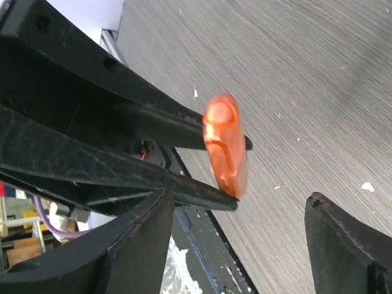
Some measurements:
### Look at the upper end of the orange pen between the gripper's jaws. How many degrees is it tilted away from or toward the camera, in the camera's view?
Toward by 54°

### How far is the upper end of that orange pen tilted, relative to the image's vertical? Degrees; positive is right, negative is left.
-10

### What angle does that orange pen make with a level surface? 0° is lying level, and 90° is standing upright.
31°

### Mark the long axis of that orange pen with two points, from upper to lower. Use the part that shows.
(216, 95) and (235, 198)

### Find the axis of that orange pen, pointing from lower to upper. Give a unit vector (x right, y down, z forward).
x=-0.17, y=-0.60, z=-0.78

